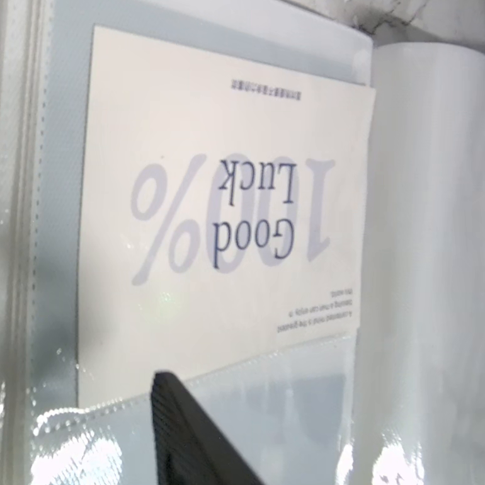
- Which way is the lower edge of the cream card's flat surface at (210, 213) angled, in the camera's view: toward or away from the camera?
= Away
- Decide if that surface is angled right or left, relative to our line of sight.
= Right
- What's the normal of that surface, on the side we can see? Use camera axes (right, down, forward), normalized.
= (0.81, 0.15, -0.57)
